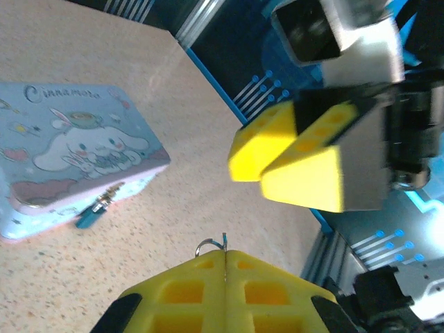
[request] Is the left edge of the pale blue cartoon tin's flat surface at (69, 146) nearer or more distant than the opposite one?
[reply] Nearer.
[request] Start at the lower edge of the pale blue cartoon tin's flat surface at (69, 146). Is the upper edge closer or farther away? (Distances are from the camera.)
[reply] Farther away.
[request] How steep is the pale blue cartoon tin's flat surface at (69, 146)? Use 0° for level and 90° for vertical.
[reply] 0 degrees.
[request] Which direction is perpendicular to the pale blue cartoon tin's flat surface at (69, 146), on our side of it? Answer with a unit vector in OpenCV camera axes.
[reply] (0.64, -0.56, -0.52)
